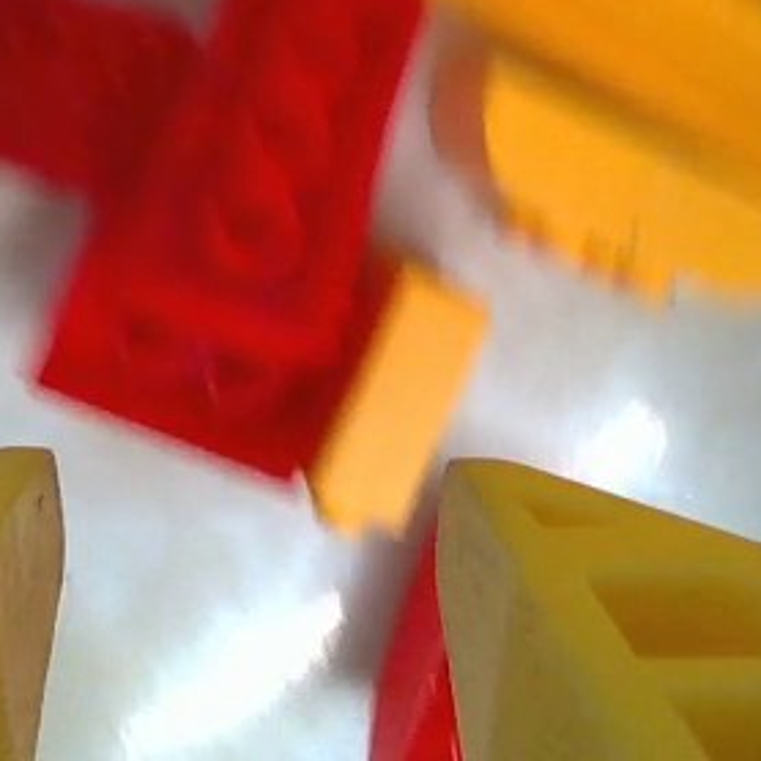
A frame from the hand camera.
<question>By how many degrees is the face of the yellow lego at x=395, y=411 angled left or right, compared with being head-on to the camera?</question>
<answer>Right by 15°.</answer>
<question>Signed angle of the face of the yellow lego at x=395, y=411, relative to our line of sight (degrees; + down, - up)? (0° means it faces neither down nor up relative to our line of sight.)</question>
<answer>18</answer>
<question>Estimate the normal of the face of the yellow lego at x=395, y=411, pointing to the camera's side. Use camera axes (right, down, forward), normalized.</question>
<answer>[0.24, 0.28, -0.93]</answer>
